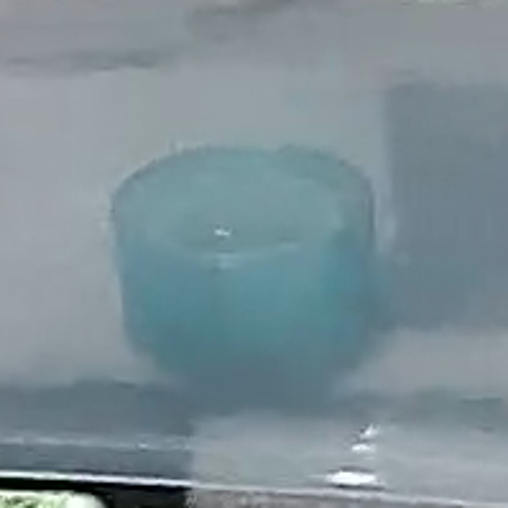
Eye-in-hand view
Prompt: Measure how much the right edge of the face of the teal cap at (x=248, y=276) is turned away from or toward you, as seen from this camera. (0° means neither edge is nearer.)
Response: 9° toward

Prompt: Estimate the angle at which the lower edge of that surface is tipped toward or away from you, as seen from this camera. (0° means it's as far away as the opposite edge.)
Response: 33° away

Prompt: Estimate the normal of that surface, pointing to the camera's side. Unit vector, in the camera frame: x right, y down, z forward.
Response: x=-0.13, y=0.52, z=-0.84

